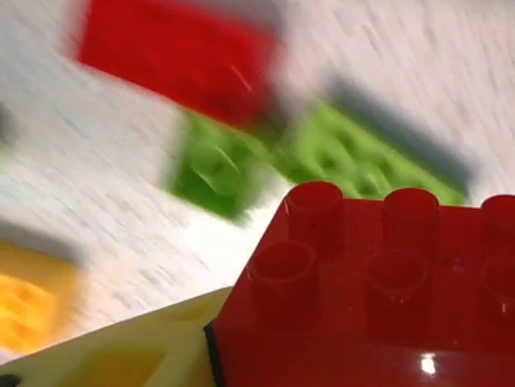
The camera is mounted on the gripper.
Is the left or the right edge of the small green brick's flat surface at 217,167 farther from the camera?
The left edge.
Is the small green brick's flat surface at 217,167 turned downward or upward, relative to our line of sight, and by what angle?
18 degrees downward.
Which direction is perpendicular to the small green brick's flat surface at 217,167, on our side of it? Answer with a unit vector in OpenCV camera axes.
(-0.40, 0.32, -0.86)
